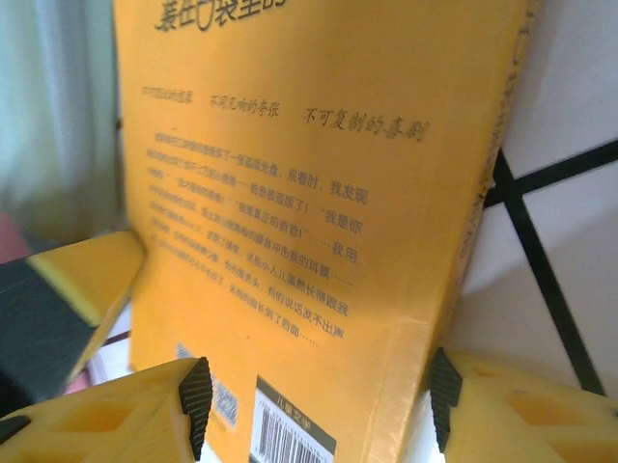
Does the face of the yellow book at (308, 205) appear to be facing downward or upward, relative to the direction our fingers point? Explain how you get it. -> Normal (right, down, forward): [-0.65, 0.15, -0.74]
Fingers: [0.00, -0.44, 0.90]
Result: up
